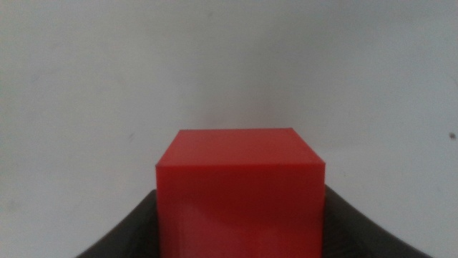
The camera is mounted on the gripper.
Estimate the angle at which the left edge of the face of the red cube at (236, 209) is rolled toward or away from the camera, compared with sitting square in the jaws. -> Toward by 2 degrees.
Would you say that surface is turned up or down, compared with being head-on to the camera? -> Down.
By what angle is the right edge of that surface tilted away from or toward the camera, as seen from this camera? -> Away by 3 degrees.
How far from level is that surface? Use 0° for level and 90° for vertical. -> 2 degrees.
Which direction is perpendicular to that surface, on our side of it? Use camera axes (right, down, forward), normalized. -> (0.03, 0.12, -0.99)
